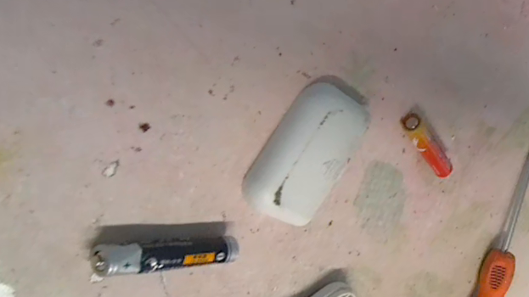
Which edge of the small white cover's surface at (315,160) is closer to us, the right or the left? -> the left edge
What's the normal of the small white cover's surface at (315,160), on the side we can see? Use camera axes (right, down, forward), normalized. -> [0.53, 0.40, -0.75]
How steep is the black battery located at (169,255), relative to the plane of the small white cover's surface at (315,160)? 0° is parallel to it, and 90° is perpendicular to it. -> 1 degree
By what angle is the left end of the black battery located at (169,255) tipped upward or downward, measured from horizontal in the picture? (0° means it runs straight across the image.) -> 6 degrees downward
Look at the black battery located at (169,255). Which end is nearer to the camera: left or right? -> the left end
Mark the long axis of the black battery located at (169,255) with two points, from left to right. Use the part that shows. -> (91,264) and (238,248)
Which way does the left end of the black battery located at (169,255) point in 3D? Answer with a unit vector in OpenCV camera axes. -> [-0.79, -0.04, -0.61]
